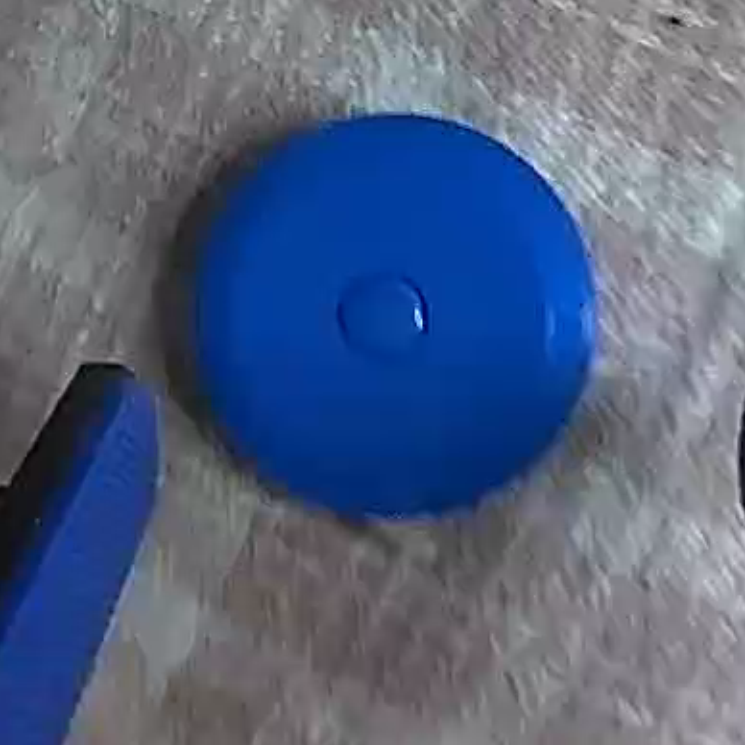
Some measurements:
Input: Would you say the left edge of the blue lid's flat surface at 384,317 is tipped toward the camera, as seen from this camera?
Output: No
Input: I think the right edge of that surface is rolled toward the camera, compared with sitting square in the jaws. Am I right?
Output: Yes
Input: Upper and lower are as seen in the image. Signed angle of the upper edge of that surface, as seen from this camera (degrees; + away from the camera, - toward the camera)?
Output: -1
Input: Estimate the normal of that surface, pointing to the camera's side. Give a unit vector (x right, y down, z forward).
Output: [-0.23, 0.07, -0.97]
